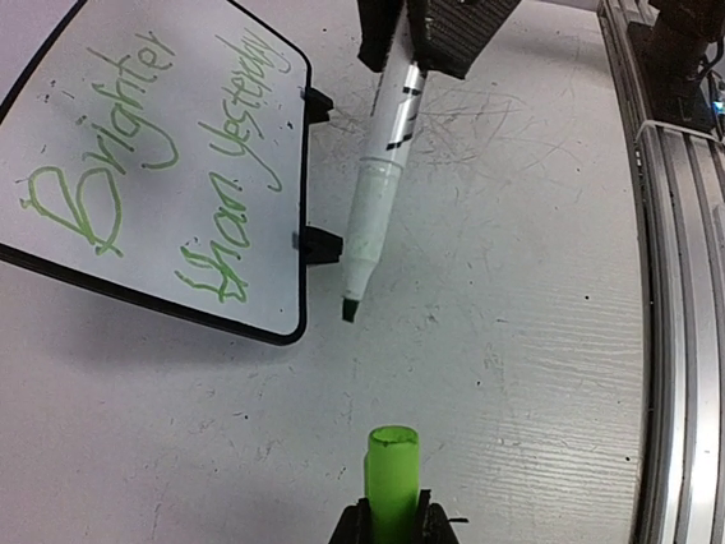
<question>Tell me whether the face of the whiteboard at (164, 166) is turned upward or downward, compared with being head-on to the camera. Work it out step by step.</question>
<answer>Normal (right, down, forward): (0.75, -0.36, -0.56)
Result: upward</answer>
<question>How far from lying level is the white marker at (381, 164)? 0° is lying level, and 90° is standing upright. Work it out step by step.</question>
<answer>Ends: upper (419, 8); lower (348, 320)
Axis, lower to upper (right, down, forward): (0.21, -0.98, -0.08)
Up: (-0.13, -0.49, -0.86)
Result: 31°</answer>
